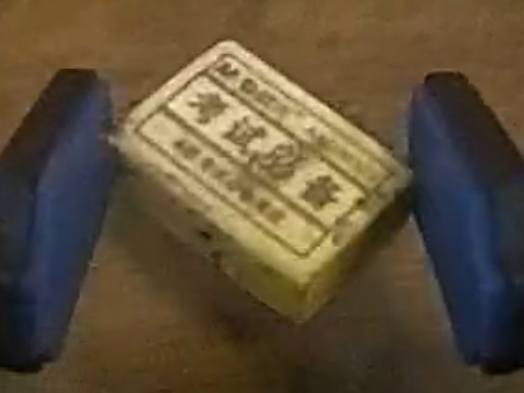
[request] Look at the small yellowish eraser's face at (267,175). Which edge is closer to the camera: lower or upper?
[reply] Lower
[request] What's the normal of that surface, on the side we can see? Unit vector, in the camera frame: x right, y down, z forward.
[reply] x=-0.08, y=-0.52, z=-0.85
